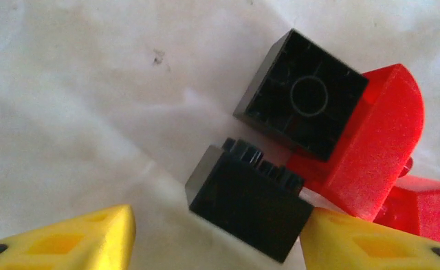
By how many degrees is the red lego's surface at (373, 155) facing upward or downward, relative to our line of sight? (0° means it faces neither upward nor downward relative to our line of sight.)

Downward by 3 degrees

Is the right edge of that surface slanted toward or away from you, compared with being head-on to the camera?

Away from me

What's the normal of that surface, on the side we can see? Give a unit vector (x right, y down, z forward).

(0.11, -0.01, -0.99)

